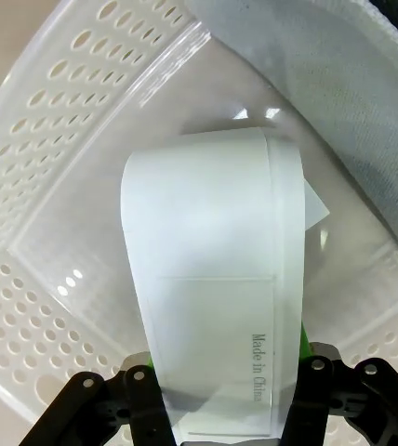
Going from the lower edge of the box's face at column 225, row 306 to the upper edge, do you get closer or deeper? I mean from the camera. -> Closer
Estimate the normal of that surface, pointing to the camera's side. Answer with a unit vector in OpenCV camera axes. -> [-0.14, 0.31, -0.94]
